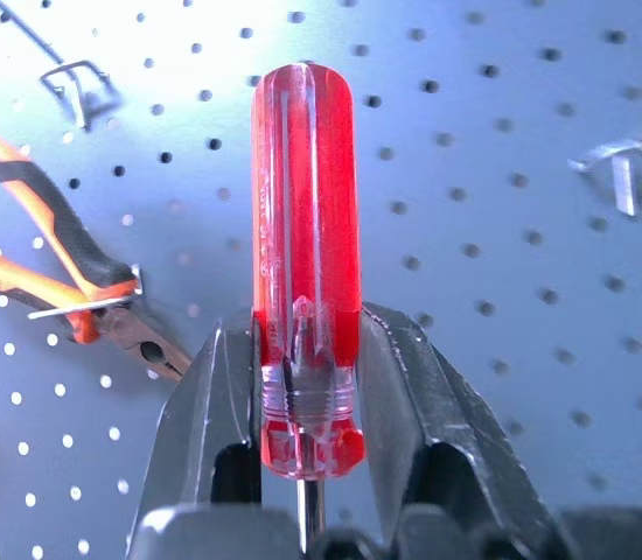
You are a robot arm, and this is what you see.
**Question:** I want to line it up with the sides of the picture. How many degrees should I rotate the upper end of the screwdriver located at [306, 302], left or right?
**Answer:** turn it 1 degree right

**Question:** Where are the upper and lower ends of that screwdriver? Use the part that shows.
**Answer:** [302, 64] and [309, 550]

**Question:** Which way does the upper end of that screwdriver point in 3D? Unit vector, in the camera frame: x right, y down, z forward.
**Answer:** (-0.01, -1.00, 0.02)

